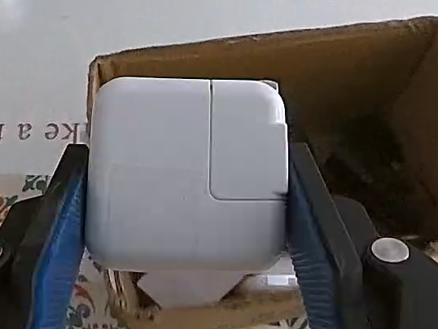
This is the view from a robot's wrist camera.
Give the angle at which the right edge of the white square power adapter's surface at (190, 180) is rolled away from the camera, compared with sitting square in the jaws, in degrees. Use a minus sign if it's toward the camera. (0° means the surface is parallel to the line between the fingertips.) -1
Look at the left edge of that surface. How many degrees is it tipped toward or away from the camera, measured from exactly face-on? 0°
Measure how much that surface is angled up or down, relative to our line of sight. up by 7°
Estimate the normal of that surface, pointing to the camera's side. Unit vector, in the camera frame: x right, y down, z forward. [0.06, -0.15, -0.99]
